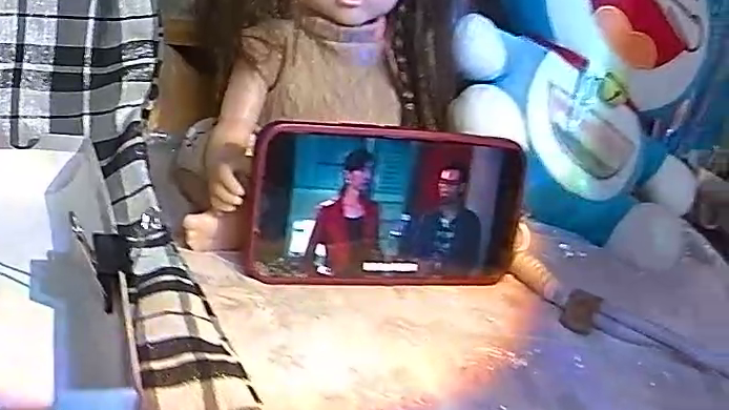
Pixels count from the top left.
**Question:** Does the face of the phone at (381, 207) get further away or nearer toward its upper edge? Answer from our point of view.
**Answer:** Nearer

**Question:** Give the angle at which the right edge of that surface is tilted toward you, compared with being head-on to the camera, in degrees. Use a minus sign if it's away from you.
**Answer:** -27

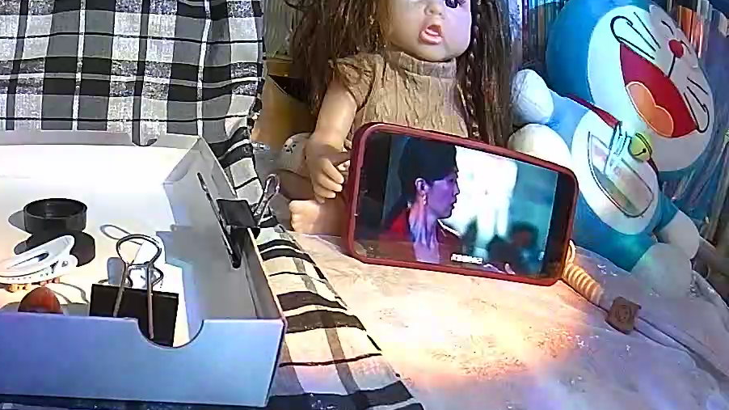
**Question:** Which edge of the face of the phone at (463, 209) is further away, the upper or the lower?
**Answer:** Lower

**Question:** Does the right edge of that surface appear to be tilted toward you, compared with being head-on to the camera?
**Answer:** No

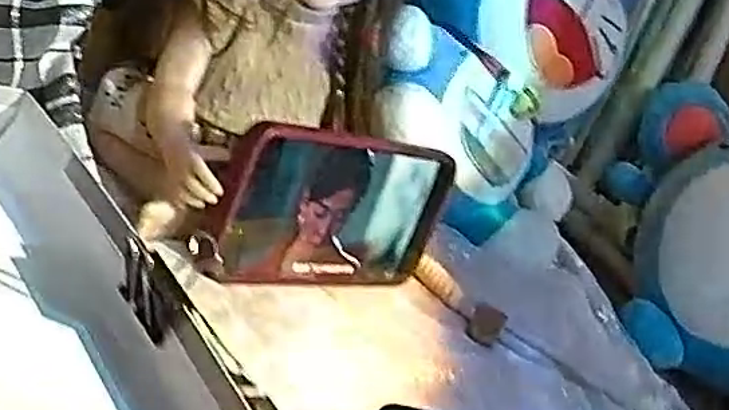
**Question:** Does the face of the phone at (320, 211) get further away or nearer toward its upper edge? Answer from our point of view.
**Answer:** Nearer

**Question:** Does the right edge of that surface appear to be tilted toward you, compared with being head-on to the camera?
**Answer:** No

